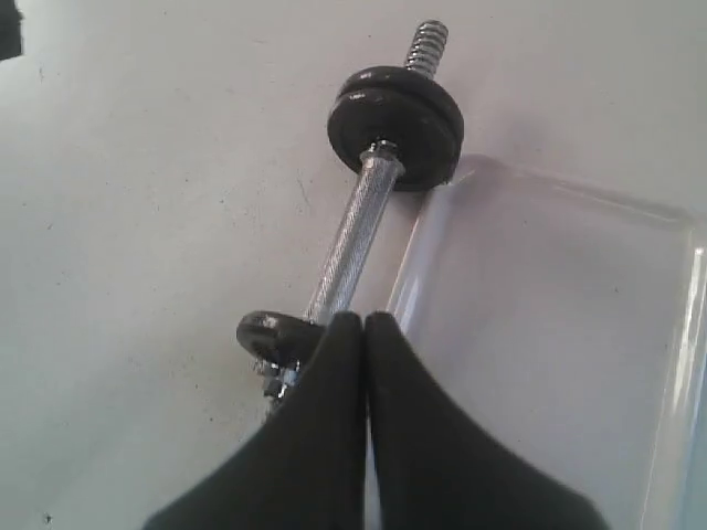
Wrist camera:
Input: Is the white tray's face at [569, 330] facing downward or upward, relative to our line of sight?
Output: Up.
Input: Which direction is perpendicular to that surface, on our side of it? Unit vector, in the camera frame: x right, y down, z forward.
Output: x=-0.08, y=-0.35, z=-0.93
